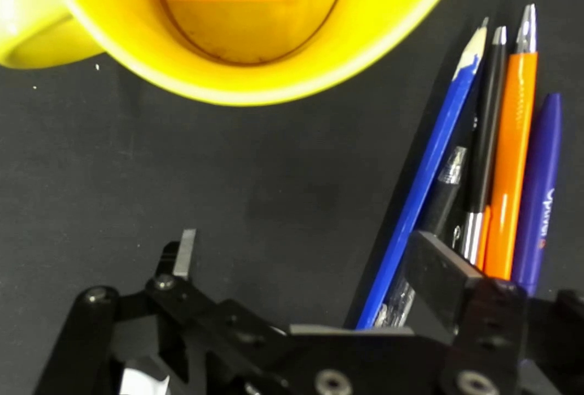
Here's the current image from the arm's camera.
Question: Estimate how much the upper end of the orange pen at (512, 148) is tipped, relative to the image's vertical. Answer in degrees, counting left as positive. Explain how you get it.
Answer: Ends: upper (530, 4); lower (496, 277)
Result: -7

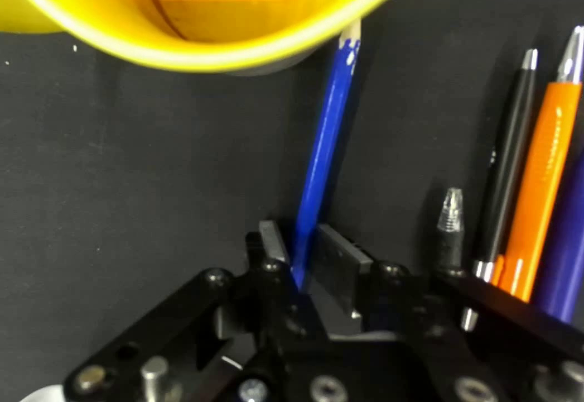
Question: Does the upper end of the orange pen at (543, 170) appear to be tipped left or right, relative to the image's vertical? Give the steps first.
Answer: Ends: upper (580, 26); lower (510, 297)
Result: Right.

